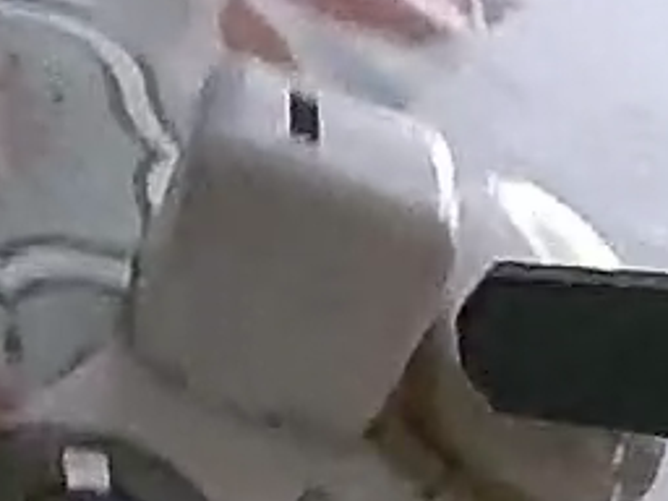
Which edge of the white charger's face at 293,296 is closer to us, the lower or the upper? the upper edge
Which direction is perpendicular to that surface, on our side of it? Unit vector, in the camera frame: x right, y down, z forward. (0.05, 0.61, -0.79)
